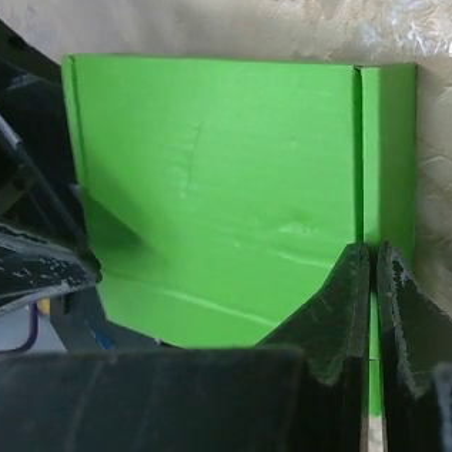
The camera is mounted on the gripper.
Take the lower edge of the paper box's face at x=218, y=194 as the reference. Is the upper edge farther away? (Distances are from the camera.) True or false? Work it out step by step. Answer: Normal (right, down, forward): x=-0.71, y=0.26, z=-0.65
Result: false
